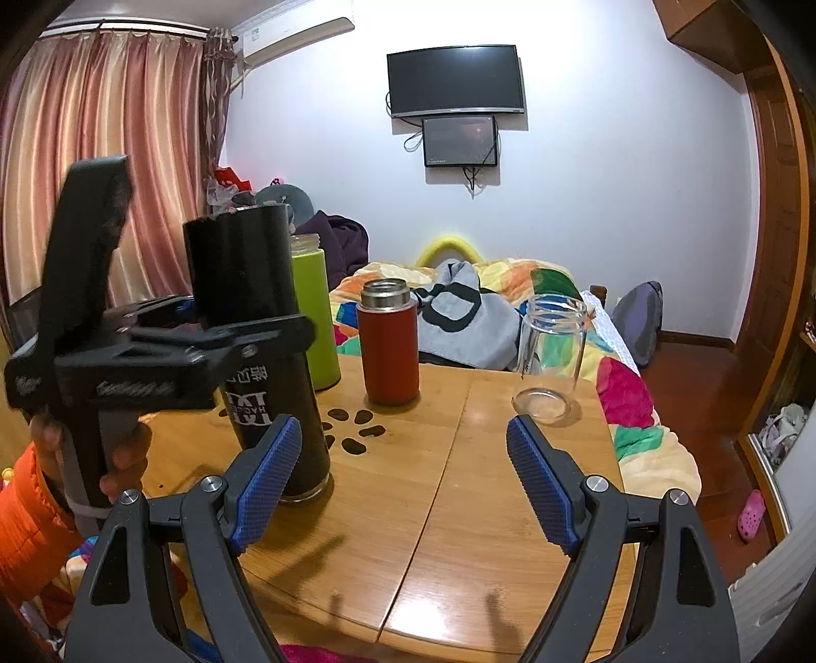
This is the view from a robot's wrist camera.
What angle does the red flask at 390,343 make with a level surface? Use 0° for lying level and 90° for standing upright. 88°.
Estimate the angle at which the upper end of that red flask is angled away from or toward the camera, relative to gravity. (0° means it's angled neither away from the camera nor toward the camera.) Away by 1°.
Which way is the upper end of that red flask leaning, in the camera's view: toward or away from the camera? Toward.
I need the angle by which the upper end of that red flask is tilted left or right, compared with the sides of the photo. Left by 5°.
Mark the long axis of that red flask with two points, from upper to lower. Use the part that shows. 384,279 and 395,407
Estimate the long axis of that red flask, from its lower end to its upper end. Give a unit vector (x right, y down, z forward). x=-0.06, y=-0.93, z=-0.35
